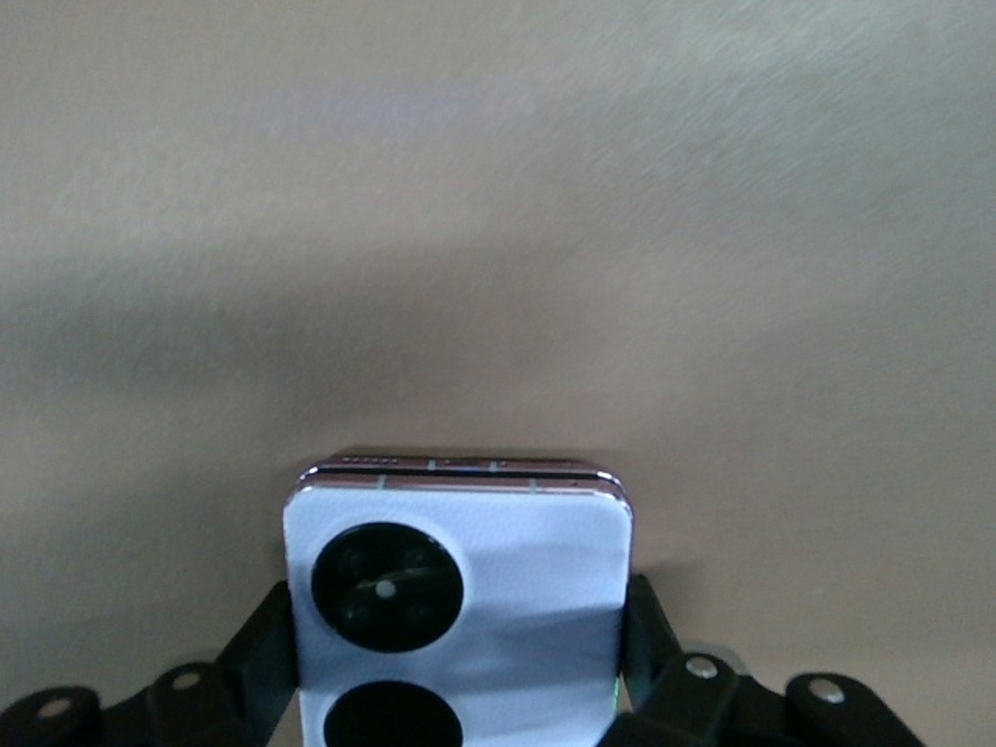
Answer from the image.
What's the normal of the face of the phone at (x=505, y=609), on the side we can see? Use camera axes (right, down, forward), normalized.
[0.06, 0.23, -0.97]

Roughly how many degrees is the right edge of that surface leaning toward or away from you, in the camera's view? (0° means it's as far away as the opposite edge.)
5 deg away

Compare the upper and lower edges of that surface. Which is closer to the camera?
Upper

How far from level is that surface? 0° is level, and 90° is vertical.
3 deg

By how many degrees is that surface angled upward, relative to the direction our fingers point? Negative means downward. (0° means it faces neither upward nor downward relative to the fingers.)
-7

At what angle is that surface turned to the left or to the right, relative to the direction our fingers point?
3 deg right

